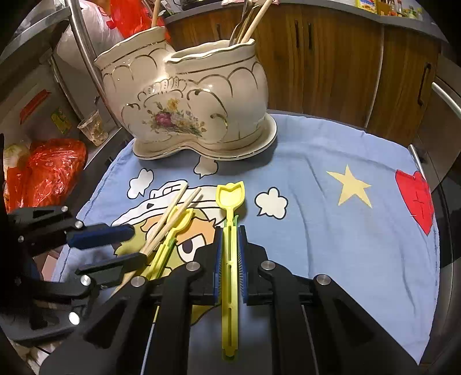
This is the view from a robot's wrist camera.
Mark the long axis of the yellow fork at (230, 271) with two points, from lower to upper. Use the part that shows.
(229, 359) and (229, 181)
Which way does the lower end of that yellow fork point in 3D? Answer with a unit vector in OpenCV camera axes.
(0.01, 0.76, -0.65)
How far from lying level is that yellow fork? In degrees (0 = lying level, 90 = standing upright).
4°.
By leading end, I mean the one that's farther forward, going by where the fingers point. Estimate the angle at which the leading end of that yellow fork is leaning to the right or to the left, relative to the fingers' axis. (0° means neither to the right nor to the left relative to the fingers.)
0°.
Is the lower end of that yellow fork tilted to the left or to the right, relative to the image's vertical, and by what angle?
0°.
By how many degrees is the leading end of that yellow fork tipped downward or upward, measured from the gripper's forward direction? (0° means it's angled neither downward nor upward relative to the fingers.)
Upward by 35°.
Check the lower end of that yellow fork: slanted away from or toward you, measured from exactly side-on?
Toward me.
